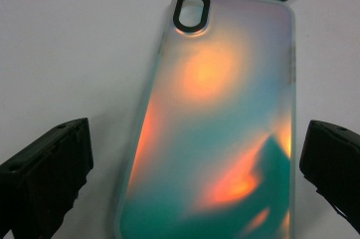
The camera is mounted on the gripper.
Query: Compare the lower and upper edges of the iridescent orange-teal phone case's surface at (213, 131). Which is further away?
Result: upper
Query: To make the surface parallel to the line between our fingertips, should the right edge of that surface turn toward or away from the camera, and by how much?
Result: turn it toward the camera by 1°
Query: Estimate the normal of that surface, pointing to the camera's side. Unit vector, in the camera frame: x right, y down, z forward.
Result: x=0.04, y=-0.33, z=-0.94
